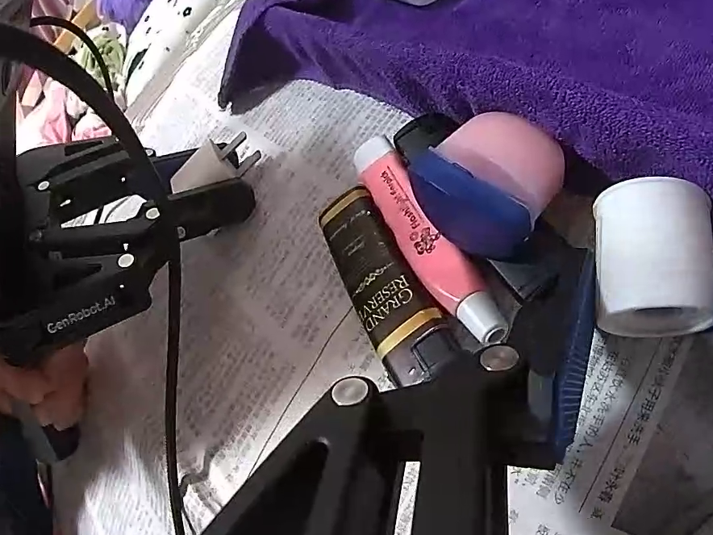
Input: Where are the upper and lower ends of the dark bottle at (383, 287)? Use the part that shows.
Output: (339, 193) and (435, 376)
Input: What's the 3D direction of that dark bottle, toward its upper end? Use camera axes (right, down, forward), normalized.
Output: (-0.32, -0.68, 0.66)
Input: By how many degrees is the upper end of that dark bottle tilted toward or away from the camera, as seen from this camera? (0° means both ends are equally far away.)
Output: away from the camera by 40°
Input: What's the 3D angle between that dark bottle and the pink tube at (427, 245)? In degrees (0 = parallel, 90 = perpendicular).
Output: 3°
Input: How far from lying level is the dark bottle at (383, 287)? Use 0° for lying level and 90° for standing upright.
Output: 1°
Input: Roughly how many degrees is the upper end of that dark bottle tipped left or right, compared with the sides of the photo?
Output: left by 28°
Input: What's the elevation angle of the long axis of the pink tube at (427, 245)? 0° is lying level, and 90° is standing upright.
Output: 1°
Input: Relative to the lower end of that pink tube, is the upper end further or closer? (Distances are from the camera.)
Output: further
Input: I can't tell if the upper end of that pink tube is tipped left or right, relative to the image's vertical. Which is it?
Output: left
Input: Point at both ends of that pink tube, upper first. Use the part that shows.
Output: (363, 144) and (499, 341)
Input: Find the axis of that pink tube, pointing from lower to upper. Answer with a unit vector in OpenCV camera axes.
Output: (-0.36, -0.68, 0.64)
